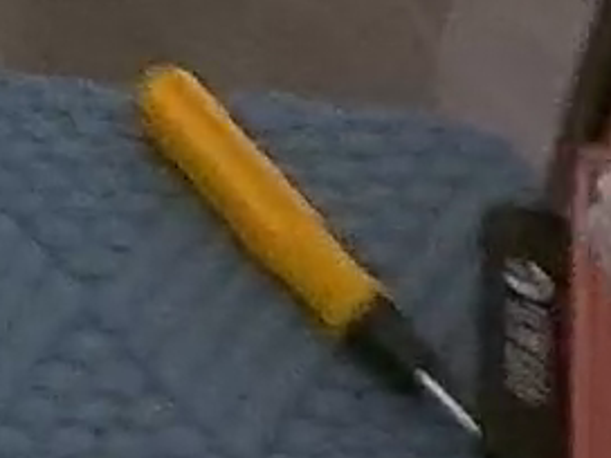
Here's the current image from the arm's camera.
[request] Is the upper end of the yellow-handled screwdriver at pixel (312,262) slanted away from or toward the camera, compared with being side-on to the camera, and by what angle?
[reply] 18° away
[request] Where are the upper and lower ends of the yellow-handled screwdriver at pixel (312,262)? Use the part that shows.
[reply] (144,75) and (489,442)
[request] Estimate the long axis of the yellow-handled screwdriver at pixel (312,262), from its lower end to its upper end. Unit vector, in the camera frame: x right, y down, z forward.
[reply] [-0.66, -0.67, 0.32]
